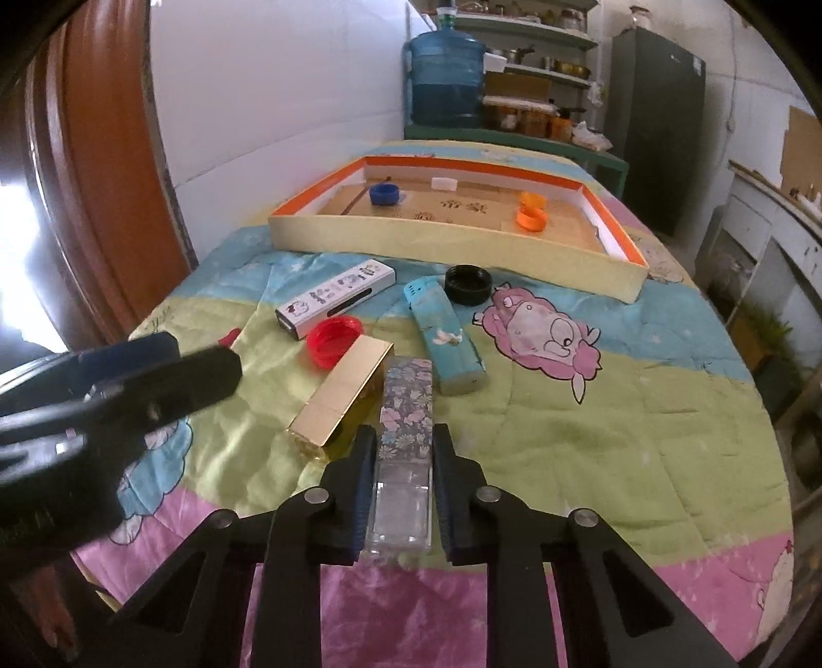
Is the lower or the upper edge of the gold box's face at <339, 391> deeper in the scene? Upper.
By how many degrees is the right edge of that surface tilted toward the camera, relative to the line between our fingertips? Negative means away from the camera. 4
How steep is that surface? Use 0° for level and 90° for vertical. 2 deg.
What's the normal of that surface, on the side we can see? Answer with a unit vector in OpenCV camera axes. [-0.04, -0.74, -0.67]
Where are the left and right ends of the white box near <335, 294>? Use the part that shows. <281, 326> and <391, 264>
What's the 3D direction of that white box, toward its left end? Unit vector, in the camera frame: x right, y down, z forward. [-0.68, 0.50, -0.53]
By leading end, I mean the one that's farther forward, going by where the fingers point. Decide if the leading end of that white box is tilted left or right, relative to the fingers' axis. Right.
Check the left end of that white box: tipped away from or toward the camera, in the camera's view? Toward.
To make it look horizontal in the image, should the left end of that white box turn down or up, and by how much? Turn it 29 deg up.
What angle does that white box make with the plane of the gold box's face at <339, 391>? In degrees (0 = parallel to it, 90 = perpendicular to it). 1 deg.
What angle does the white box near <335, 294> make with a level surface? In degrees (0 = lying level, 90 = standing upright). 0 deg.
